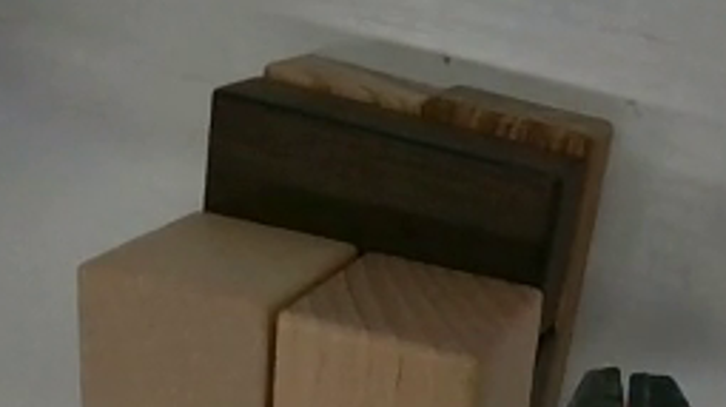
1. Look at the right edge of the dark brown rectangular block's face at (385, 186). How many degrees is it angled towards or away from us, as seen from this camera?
25° towards.
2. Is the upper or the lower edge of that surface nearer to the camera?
Upper.
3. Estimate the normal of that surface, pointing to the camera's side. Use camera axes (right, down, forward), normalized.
[-0.43, 0.18, -0.89]
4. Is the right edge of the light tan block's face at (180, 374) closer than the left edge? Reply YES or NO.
YES
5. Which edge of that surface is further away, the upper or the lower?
Lower.
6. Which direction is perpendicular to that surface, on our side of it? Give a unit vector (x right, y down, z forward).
[-0.47, 0.23, -0.85]
